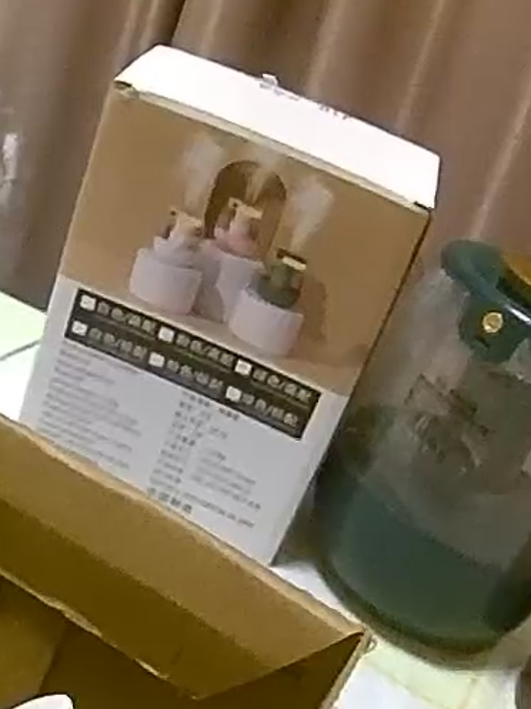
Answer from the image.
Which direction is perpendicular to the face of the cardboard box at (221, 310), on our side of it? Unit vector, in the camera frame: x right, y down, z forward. [-0.16, 0.36, -0.92]
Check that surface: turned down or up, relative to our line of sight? Down.
